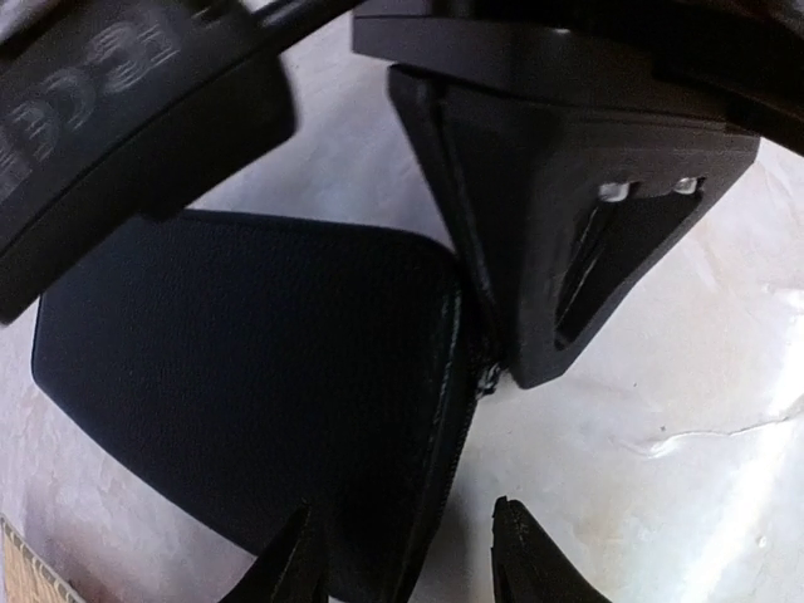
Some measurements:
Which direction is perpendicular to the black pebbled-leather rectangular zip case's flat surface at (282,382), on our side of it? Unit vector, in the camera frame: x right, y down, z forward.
x=-0.38, y=-0.12, z=-0.92
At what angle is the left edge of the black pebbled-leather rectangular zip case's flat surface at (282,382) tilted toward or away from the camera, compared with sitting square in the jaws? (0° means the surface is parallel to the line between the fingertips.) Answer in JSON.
{"direction": "away", "degrees": 22}
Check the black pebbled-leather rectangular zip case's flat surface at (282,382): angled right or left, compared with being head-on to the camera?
left
